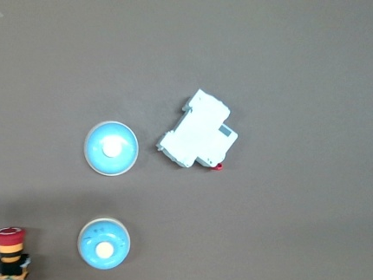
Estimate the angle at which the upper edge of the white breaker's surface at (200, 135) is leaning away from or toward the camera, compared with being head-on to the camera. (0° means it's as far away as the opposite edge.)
Away by 4 deg
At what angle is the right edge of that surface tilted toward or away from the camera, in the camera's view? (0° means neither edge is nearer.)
Away by 15 deg
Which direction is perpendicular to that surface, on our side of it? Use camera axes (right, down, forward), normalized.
(0.22, -0.05, -0.97)
